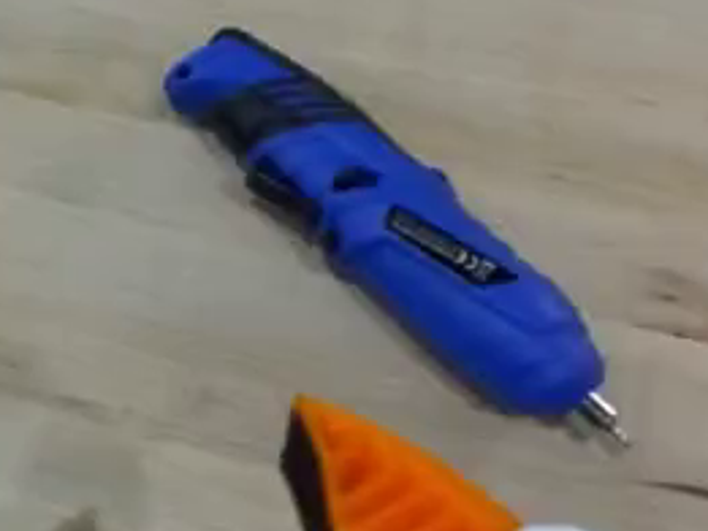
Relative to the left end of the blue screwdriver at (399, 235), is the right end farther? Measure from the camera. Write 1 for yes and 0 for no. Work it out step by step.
Ends: right (621, 447); left (196, 42)
Axis, left to right (right, down, forward): x=0.69, y=0.71, z=-0.15
Result: 0
